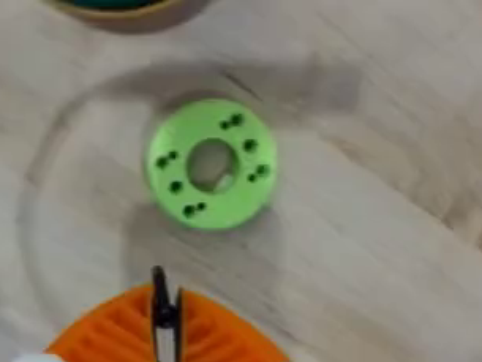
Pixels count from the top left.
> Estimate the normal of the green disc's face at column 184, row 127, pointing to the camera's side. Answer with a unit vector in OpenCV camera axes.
[0.18, 0.11, -0.98]
